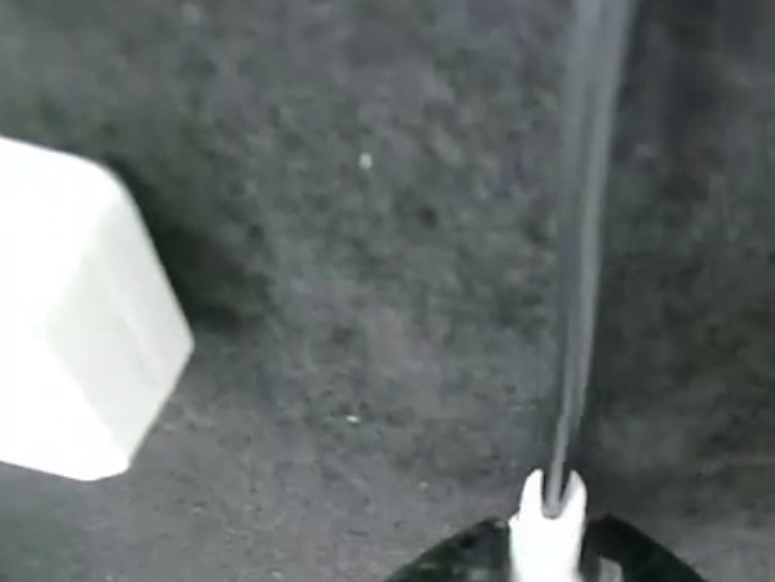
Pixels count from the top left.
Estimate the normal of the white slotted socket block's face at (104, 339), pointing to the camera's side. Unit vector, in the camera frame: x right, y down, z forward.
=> (0.95, 0.19, -0.25)
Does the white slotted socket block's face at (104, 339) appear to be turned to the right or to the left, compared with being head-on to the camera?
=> Right.
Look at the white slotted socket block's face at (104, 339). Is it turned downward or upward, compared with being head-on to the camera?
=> Down.
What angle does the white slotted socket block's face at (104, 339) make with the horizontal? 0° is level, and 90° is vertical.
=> 90 deg.
